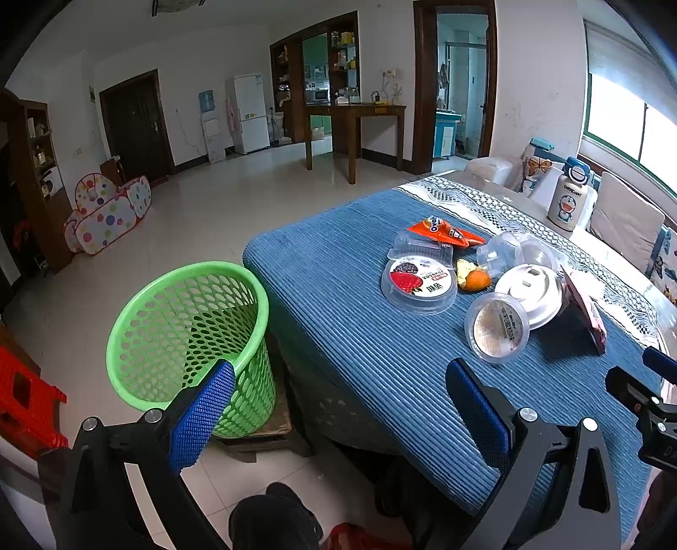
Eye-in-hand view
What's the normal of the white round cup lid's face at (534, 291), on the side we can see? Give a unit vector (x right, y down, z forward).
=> [-0.33, -0.73, -0.60]
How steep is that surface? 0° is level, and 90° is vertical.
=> 16 degrees
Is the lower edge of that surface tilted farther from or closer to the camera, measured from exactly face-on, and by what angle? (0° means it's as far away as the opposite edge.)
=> 45 degrees closer
